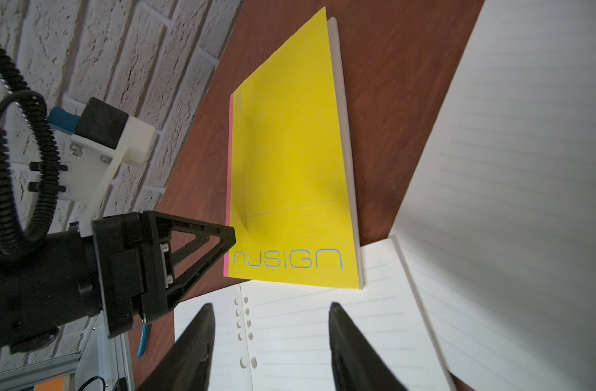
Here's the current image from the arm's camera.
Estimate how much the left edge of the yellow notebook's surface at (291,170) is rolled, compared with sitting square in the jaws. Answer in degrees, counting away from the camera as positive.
41

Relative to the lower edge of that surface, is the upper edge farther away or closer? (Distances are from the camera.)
Farther away.

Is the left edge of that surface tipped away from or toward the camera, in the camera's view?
Away from the camera.

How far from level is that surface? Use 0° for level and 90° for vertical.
0°.

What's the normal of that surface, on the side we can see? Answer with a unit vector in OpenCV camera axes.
x=-0.59, y=-0.16, z=-0.79

